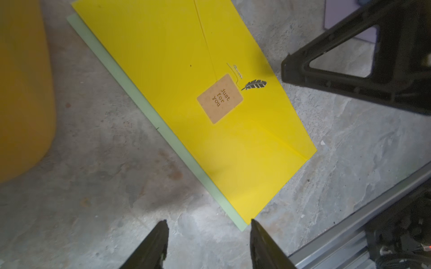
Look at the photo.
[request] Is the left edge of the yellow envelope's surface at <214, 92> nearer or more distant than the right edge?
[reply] nearer
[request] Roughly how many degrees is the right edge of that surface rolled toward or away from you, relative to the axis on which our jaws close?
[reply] away by 15°
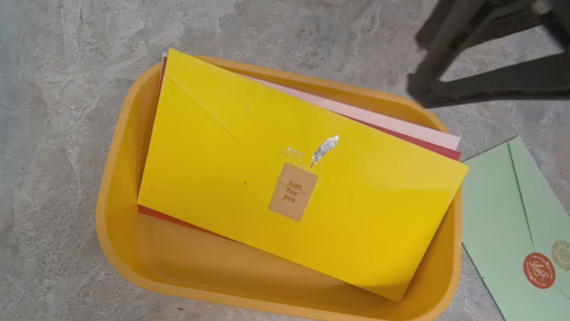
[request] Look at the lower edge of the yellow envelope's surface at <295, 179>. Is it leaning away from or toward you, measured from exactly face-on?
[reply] away
